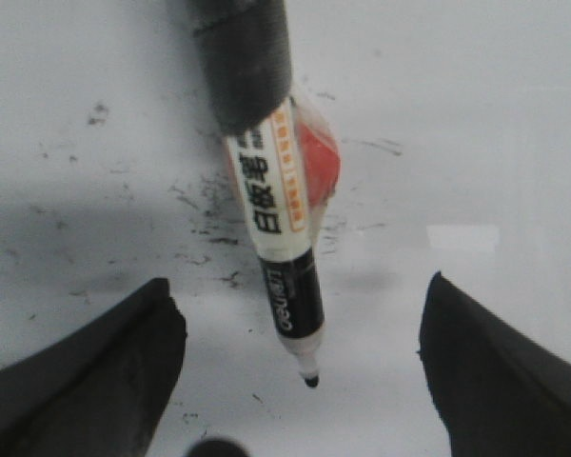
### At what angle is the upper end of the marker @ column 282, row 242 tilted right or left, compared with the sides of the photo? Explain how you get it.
Ends: upper column 255, row 103; lower column 311, row 387
Result: 11 degrees left

